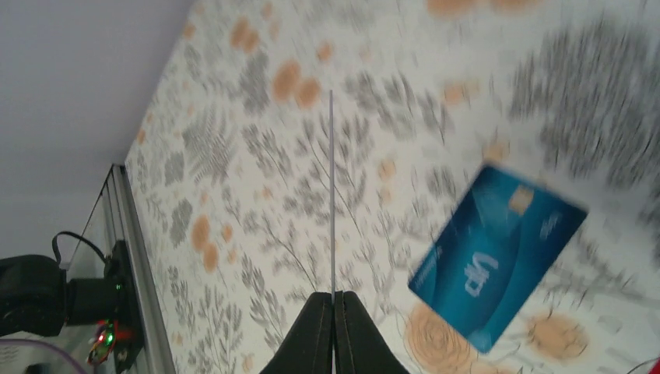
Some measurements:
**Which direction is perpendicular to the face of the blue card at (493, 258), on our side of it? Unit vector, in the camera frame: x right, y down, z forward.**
(-0.67, -0.20, -0.72)

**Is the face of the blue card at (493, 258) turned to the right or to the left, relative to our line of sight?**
left

